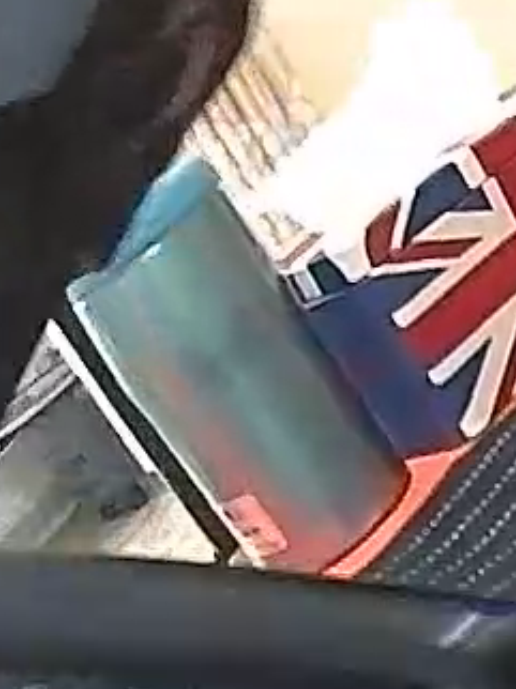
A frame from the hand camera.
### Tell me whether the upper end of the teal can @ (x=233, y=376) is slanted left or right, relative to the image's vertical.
left

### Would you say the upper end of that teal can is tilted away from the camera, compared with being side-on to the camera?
no

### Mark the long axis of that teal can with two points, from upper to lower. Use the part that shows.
(x=132, y=197) and (x=343, y=554)

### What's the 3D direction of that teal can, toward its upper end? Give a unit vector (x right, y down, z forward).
(-0.53, -0.83, -0.18)

